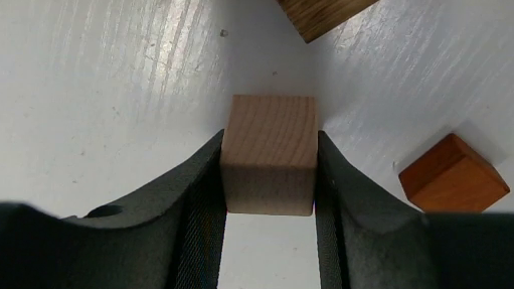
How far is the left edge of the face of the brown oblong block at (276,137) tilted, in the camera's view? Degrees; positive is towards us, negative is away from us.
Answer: -1
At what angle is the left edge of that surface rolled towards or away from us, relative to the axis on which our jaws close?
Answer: 0°
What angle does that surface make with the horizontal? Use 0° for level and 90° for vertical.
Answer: 78°
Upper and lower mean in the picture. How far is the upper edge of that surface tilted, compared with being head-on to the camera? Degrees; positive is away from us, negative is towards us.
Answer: 42
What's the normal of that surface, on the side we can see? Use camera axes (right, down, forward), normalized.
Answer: x=-0.05, y=-0.65, z=-0.76
